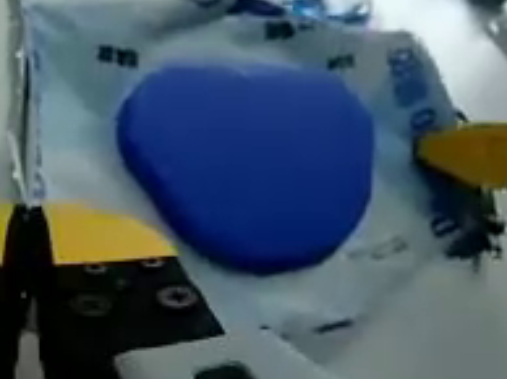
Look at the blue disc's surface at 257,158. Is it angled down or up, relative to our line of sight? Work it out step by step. Normal (right, down, forward): x=0.57, y=-0.34, z=-0.75
Result: Up.
